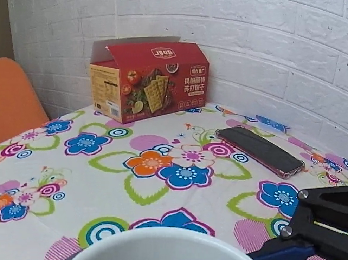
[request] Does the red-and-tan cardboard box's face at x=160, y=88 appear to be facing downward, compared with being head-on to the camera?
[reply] yep
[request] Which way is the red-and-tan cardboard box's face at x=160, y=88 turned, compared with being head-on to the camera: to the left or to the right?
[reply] right
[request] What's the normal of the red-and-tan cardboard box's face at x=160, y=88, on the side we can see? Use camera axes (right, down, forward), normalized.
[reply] x=0.64, y=0.32, z=-0.69
